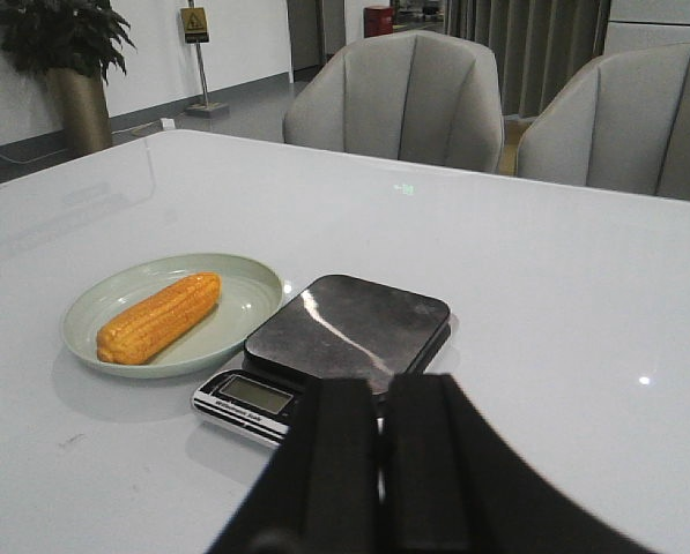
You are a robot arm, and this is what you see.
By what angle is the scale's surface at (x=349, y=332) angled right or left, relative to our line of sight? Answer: 3 degrees left
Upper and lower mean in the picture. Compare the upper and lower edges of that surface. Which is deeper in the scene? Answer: upper
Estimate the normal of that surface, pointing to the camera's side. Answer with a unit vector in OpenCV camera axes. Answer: (-0.03, -0.86, -0.50)
